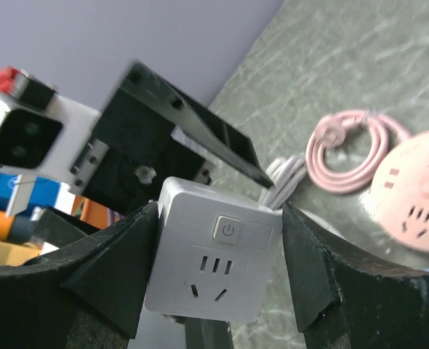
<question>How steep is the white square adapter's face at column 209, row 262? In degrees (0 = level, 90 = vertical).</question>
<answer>69 deg.</answer>
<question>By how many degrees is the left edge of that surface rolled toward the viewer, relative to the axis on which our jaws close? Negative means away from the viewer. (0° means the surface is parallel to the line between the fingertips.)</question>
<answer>11</answer>
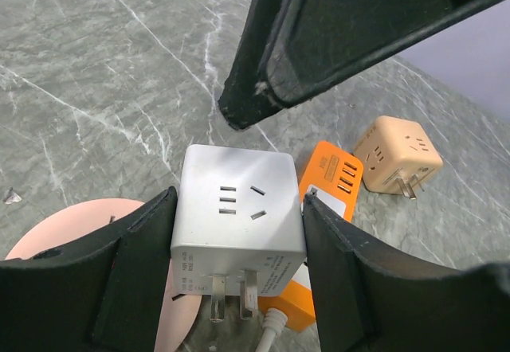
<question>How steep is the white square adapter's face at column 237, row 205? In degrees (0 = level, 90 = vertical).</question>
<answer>10 deg.</answer>
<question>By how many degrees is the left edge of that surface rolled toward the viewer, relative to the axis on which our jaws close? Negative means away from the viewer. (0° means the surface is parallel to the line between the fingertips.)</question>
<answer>9</answer>
